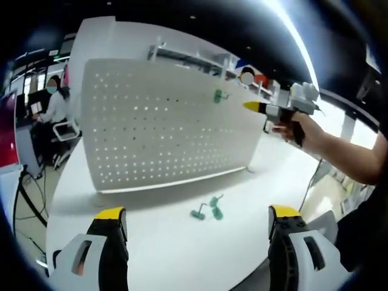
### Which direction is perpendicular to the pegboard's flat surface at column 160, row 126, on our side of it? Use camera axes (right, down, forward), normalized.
x=0.49, y=0.43, z=-0.76

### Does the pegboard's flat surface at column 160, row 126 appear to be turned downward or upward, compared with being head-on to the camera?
downward

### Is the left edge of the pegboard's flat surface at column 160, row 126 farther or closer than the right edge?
closer

